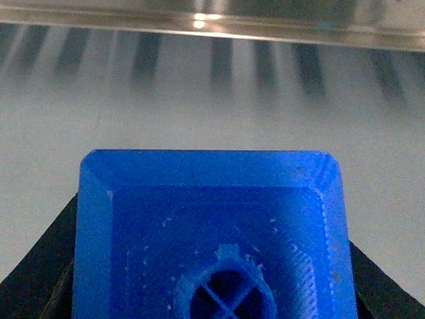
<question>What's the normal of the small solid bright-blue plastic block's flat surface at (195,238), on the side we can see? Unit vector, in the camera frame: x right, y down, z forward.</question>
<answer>[0.18, -0.08, -0.98]</answer>
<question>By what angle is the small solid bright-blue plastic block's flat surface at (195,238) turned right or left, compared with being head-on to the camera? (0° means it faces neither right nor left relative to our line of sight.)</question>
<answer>8 deg right.</answer>
